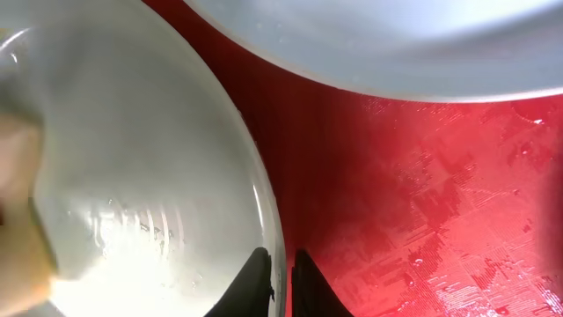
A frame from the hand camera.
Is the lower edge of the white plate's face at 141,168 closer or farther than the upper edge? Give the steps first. Normal (right, down, forward): (-0.27, 0.23, -0.93)
Result: Farther.
